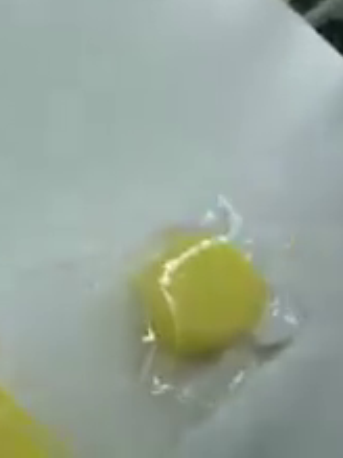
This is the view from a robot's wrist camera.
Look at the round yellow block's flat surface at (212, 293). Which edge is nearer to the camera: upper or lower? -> Lower
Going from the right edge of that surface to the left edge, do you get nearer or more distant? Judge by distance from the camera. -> Nearer
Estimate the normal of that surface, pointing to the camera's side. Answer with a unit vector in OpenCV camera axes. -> [0.52, -0.43, -0.74]
